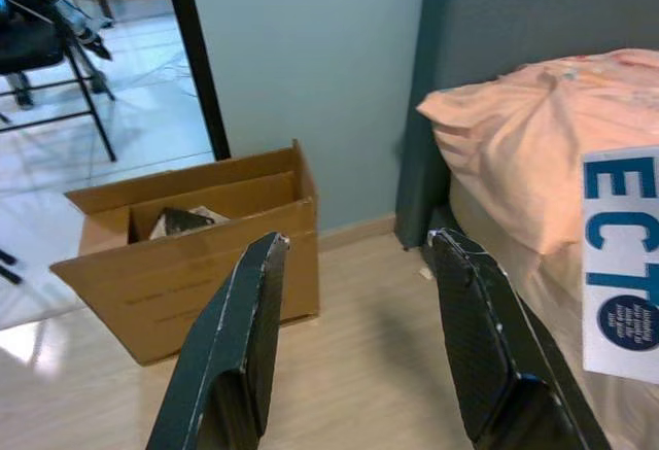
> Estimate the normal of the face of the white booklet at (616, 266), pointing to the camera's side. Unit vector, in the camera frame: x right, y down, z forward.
x=-0.69, y=-0.07, z=-0.72
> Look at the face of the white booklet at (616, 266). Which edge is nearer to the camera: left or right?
right
